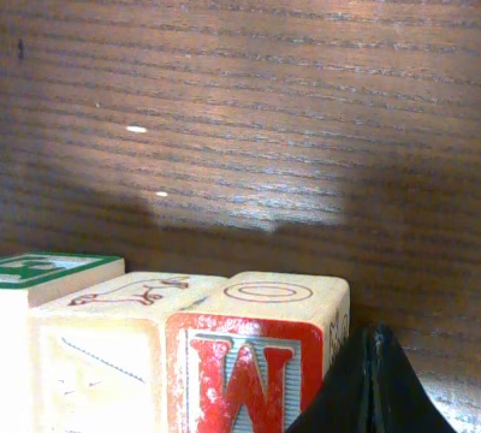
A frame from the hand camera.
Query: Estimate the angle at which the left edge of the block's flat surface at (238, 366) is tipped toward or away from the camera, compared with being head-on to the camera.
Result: Away from the camera by 24°.
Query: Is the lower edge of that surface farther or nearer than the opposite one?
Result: Farther.
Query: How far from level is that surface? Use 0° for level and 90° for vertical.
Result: 2°.
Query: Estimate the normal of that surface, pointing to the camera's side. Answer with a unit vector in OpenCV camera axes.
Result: [-0.38, 0.08, -0.92]
